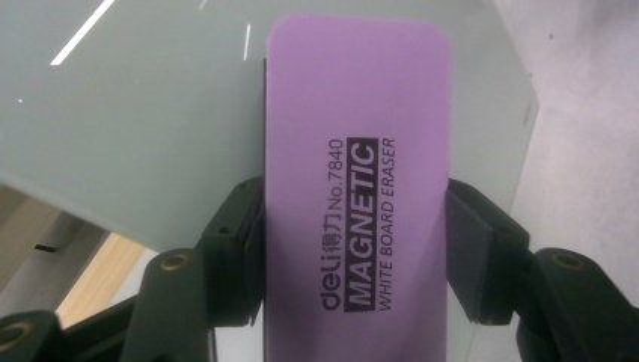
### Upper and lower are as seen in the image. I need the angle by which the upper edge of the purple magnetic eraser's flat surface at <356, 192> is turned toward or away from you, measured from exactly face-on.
toward me by 3°

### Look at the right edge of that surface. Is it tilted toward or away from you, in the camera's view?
away from me

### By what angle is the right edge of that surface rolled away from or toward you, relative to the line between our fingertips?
away from me by 6°

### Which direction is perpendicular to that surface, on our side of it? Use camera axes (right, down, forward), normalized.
(0.10, 0.01, -1.00)

